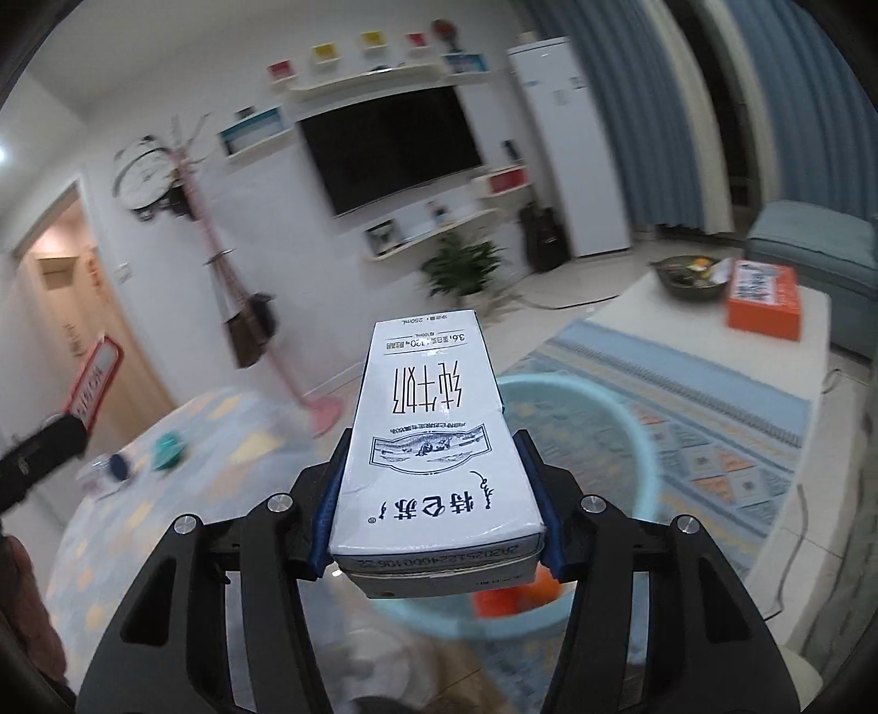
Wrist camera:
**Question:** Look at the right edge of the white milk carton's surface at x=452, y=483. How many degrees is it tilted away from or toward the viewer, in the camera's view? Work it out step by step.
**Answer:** Normal (right, down, forward): [-0.05, -0.86, -0.50]
Result: 2 degrees toward

